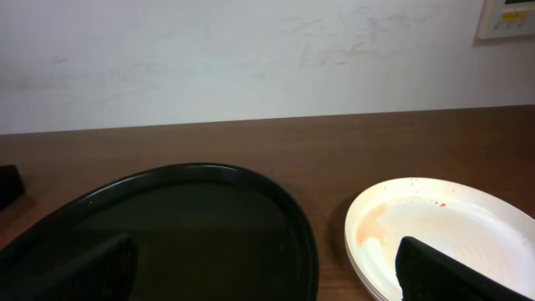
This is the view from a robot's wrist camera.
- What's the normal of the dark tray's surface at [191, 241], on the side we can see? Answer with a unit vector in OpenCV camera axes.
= x=-0.10, y=-0.86, z=-0.49
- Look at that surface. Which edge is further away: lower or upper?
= the upper edge
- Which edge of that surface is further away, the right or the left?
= the left edge
